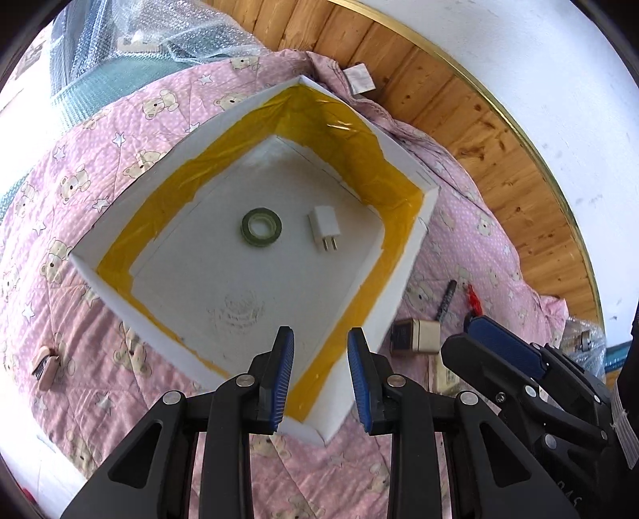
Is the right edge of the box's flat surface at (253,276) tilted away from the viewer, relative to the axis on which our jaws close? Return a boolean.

true

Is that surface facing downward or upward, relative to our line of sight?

up

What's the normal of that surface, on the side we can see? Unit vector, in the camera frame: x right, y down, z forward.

(0.37, -0.30, -0.88)

